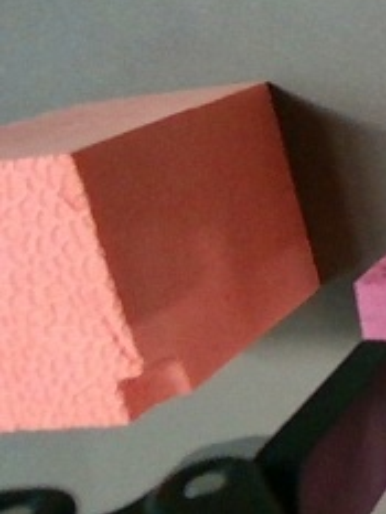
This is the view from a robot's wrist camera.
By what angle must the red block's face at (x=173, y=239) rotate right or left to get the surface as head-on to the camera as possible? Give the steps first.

Normal (right, down, forward): x=0.77, y=-0.05, z=-0.64
Result: turn it left by 50 degrees

